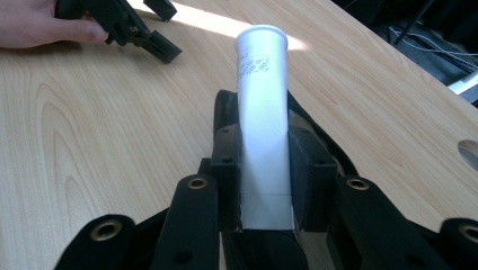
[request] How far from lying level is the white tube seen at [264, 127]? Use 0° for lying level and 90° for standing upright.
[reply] 17°
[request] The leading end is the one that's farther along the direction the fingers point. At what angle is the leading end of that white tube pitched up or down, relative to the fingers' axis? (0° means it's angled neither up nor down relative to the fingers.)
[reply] 54° up
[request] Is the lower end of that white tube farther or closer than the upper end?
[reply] Closer
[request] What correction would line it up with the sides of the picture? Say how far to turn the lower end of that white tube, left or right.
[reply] Turn it 2° left
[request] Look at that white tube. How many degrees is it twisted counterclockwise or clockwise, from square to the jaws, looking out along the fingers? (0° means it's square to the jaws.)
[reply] 0°
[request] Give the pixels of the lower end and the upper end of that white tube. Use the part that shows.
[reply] [267, 228] and [260, 25]
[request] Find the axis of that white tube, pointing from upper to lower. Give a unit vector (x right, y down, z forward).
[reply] (0.00, 0.95, -0.30)
